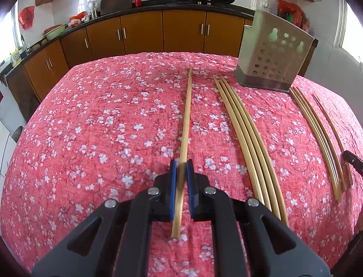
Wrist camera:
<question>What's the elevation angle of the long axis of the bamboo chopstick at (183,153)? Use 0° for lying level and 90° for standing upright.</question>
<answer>1 degree</answer>
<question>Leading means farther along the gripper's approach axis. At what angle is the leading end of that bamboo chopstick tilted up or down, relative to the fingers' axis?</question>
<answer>up by 36 degrees</answer>
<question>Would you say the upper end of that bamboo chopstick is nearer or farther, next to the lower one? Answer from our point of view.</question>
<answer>farther</answer>
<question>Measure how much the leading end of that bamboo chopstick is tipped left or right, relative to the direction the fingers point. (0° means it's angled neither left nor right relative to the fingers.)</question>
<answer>right by 6 degrees</answer>
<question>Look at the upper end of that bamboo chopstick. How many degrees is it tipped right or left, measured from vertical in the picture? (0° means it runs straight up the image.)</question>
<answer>right by 5 degrees</answer>
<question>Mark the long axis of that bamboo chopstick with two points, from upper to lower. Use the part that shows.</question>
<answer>(190,67) and (175,238)</answer>
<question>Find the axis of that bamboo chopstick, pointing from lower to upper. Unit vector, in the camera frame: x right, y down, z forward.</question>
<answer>(0.09, -0.81, 0.58)</answer>
